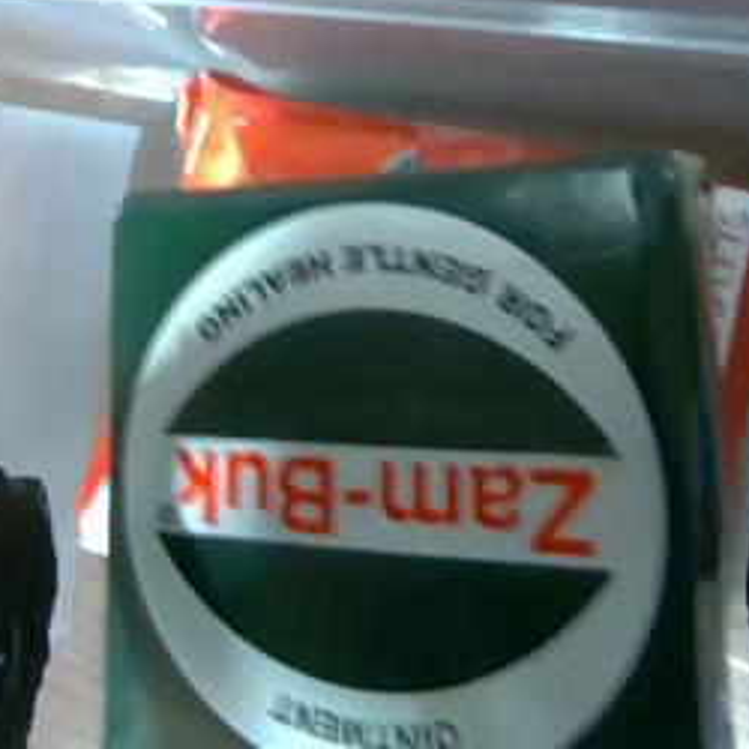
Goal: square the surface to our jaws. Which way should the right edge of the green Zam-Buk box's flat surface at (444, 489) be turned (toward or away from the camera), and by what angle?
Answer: Turn it away from the camera by 10°.
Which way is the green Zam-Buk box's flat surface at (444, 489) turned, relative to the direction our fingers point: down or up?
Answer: Up.
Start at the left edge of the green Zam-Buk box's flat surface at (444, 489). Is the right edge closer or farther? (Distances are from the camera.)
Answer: Closer.
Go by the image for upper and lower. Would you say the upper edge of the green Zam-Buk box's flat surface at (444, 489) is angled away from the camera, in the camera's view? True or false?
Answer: False.
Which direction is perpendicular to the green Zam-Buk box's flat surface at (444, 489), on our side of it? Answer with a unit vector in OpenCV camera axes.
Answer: (-0.21, 0.16, -0.96)
